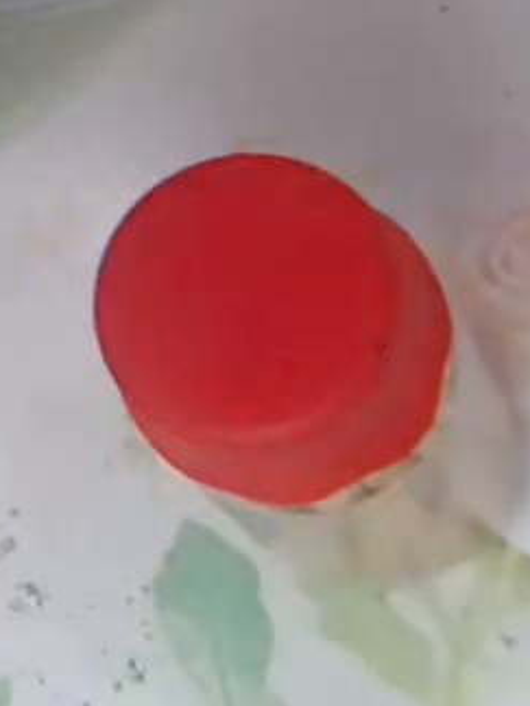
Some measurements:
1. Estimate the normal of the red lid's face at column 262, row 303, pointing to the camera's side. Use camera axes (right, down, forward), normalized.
(-0.19, -0.24, -0.95)
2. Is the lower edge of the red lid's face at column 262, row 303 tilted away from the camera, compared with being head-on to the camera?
no
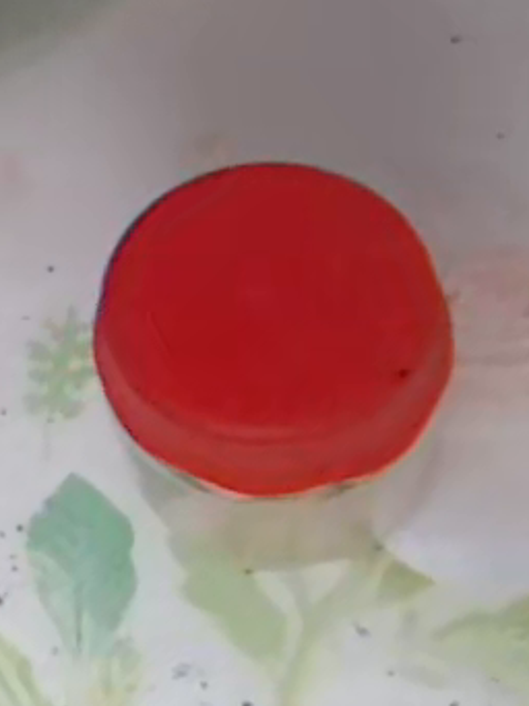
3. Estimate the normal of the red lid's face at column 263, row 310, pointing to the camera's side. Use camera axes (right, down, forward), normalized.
(0.03, -0.24, -0.97)
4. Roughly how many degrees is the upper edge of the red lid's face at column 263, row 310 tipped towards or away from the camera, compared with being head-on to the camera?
15 degrees away
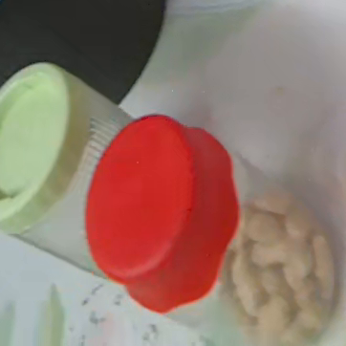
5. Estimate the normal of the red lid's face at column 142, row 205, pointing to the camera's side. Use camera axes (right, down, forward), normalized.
(-0.57, -0.25, -0.78)
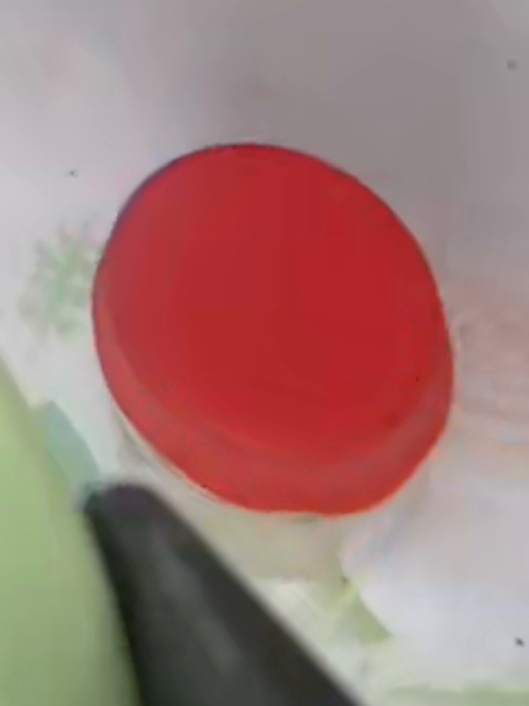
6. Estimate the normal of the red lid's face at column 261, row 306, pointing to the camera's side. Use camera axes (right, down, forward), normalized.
(0.08, -0.18, -0.98)
